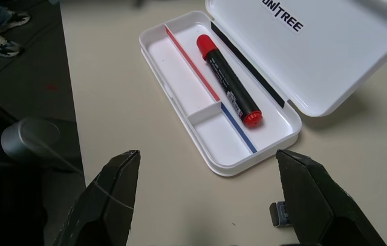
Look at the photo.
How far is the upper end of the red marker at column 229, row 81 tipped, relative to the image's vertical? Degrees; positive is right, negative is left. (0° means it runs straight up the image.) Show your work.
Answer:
Ends: upper column 200, row 36; lower column 257, row 125
Result: -33
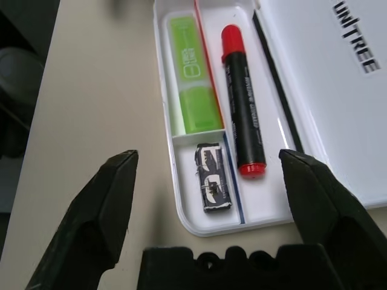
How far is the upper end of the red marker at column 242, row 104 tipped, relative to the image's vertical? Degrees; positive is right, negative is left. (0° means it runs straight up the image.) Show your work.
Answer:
Ends: upper column 229, row 25; lower column 254, row 177
Result: -10
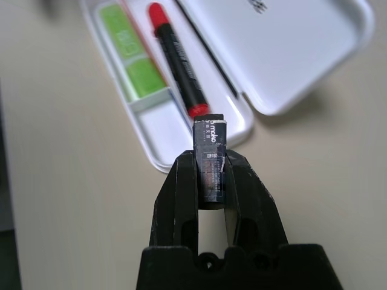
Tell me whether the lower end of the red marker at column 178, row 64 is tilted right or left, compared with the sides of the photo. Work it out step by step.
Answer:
Ends: lower column 201, row 116; upper column 152, row 3
Result: Right.
